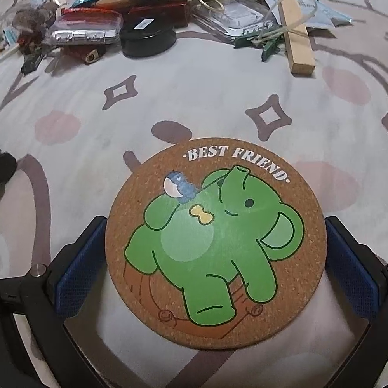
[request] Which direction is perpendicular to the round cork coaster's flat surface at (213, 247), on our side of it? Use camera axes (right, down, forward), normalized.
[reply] [-0.08, -0.37, -0.92]
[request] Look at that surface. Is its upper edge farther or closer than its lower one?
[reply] farther
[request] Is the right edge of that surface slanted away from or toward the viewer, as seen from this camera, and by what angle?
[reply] toward the viewer by 1°
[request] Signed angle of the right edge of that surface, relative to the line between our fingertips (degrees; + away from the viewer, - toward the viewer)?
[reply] 0
